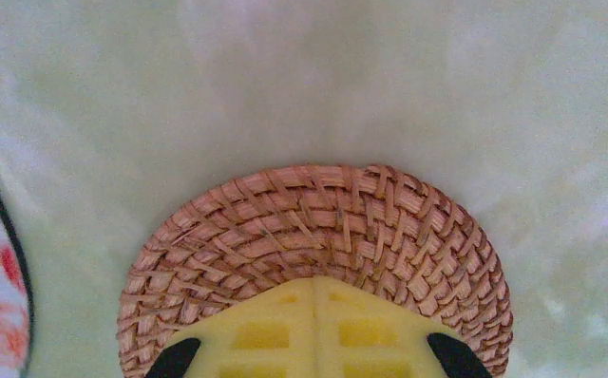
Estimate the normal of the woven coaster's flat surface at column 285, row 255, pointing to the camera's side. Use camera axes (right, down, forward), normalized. [0.00, 0.34, -0.94]
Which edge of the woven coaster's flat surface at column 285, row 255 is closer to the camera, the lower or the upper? The upper edge
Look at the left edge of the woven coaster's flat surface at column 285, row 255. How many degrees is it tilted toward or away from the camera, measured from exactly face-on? 3 deg away from the camera
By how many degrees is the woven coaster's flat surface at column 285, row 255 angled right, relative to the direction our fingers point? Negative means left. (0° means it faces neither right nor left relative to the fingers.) 1
